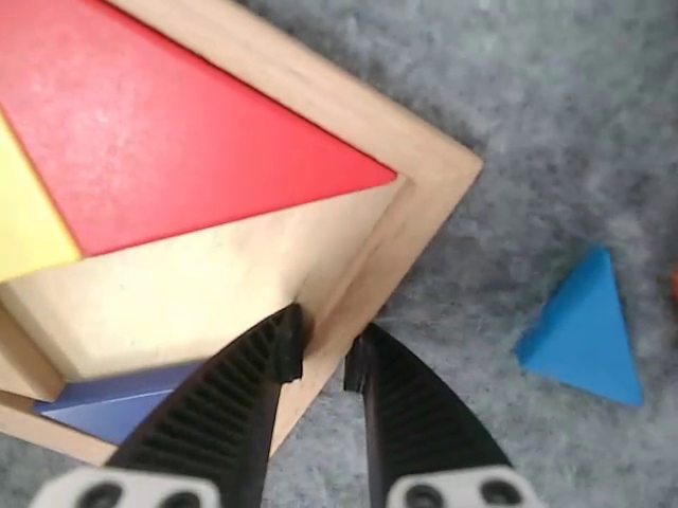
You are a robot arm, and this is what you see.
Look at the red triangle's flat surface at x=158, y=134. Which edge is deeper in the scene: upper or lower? Lower.
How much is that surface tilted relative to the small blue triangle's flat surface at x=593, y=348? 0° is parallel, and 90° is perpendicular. 2°.
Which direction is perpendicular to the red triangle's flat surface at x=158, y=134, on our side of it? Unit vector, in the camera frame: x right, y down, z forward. (0.00, 0.50, -0.87)
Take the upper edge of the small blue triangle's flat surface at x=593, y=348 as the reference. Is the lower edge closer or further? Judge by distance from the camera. Further.
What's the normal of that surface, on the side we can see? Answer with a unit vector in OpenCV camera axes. (-0.02, 0.47, -0.88)
